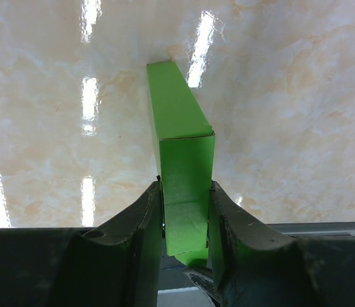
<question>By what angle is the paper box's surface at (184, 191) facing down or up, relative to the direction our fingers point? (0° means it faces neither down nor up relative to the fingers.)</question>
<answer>15 deg up.</answer>
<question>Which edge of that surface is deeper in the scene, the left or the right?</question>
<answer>The right edge.</answer>
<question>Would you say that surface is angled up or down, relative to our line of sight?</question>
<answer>Down.</answer>
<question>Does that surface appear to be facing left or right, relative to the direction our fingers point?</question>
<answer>Right.</answer>
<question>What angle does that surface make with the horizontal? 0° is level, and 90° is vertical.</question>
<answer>3 deg.</answer>
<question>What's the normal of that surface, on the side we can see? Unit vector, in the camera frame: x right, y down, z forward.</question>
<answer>x=0.15, y=0.56, z=-0.82</answer>
